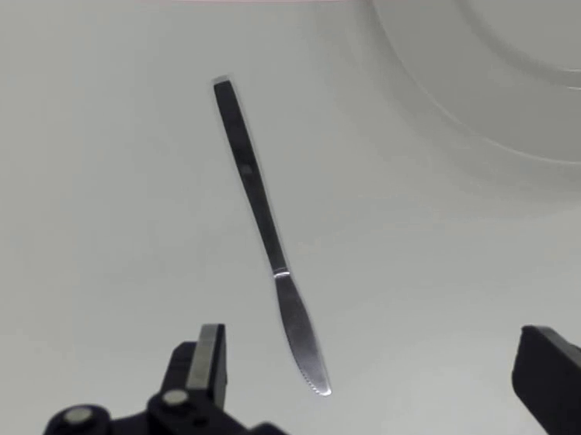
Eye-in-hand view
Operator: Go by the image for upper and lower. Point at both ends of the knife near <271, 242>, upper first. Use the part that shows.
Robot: <219, 81> and <321, 397>
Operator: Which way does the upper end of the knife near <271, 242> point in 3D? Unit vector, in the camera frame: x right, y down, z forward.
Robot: x=-0.29, y=-0.93, z=-0.23
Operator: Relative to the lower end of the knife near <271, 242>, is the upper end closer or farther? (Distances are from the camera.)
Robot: closer
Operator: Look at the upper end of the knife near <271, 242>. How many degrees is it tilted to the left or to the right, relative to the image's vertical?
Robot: to the left by 18 degrees
